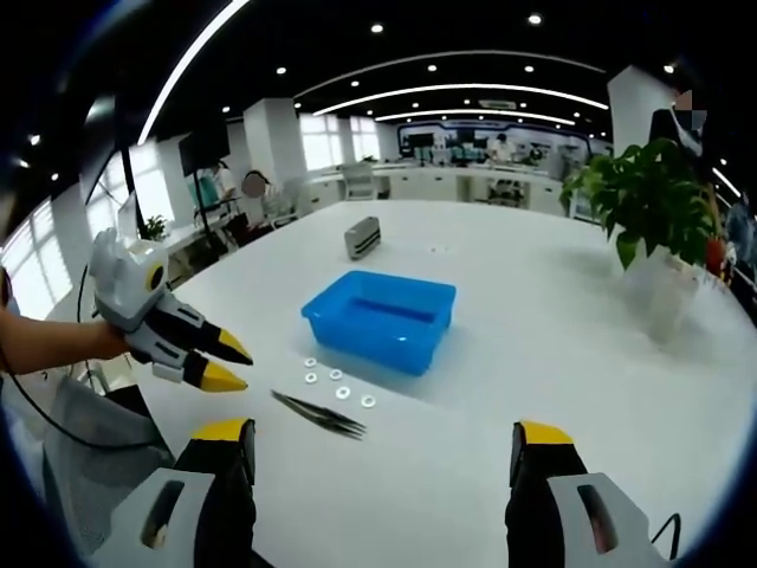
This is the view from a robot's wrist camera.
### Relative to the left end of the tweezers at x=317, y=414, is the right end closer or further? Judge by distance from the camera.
Closer.

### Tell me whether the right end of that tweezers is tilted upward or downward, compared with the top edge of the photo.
Downward.

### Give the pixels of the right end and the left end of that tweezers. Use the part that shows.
x=364, y=434 and x=270, y=392

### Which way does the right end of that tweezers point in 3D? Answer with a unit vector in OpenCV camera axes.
[0.90, 0.11, -0.41]

